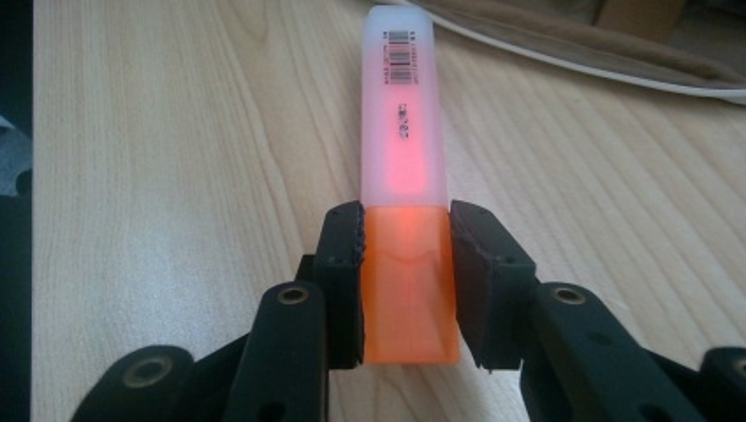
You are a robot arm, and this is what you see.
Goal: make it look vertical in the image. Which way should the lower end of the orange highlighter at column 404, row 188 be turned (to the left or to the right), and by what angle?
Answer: Turn it 3° left.
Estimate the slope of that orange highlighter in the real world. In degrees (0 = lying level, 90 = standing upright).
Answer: 0°.
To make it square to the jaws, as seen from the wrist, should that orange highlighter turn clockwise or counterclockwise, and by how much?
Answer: Turn it 1° CW.
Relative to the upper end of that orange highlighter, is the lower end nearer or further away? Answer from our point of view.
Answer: Nearer.
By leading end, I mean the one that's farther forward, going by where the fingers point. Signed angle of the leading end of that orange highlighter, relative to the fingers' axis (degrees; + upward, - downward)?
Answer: 48
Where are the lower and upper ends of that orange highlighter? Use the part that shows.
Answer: column 413, row 363 and column 394, row 4
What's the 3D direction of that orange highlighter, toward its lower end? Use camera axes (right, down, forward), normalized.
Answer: [0.01, 0.91, -0.40]
